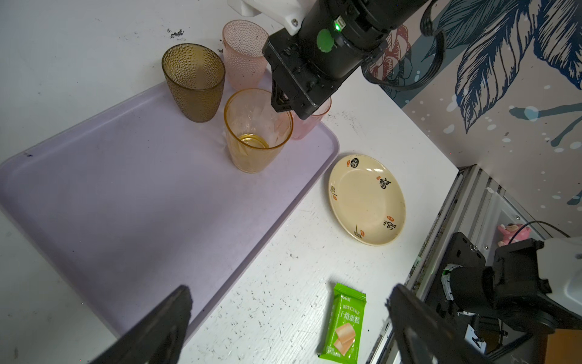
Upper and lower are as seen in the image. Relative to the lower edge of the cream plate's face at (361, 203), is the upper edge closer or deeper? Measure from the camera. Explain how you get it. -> Normal (right, down, forward): x=0.30, y=-0.36, z=-0.89
Result: Deeper
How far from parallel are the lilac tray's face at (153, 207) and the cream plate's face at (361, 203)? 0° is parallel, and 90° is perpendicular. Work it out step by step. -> Normal (right, down, forward): x=0.30, y=-0.36, z=-0.88
Other normal: x=0.30, y=-0.36, z=-0.89
Result: 1°
